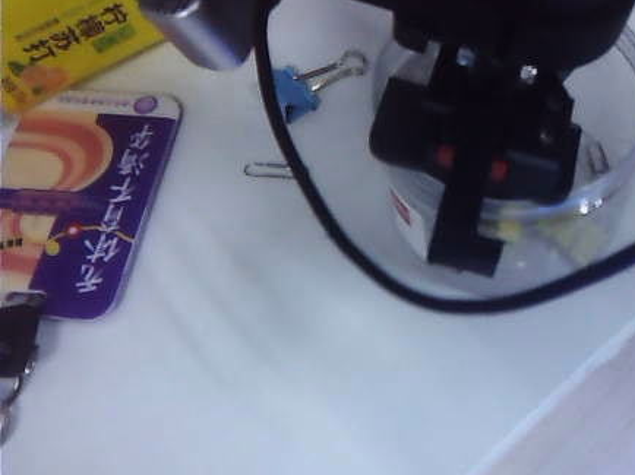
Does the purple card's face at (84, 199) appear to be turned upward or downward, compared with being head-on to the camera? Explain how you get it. Normal (right, down, forward): (-0.16, -0.50, -0.85)
Result: up
